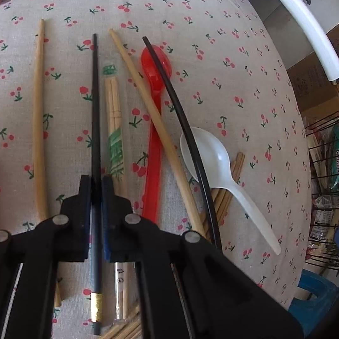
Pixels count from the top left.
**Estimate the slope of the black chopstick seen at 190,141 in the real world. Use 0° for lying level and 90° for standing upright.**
4°

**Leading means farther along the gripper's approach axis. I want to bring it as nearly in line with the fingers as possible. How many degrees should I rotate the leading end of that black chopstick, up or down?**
turn it 60° down

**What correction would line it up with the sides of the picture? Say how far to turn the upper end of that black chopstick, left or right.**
turn it 19° right

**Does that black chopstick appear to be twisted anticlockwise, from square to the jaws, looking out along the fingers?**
yep

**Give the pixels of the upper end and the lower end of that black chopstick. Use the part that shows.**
143,36 and 217,251

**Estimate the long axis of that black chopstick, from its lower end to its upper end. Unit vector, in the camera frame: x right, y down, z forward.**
x=-0.31, y=-0.95, z=-0.05

